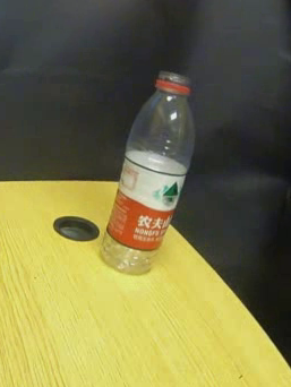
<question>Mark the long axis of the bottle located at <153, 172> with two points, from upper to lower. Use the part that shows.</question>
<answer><174, 73> and <120, 271></answer>
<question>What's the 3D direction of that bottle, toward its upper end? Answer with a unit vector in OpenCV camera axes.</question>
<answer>x=0.28, y=-0.94, z=-0.17</answer>
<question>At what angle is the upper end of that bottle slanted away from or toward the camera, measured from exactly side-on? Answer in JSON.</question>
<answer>{"direction": "toward", "degrees": 7}</answer>
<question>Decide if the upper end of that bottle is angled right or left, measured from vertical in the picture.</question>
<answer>right</answer>
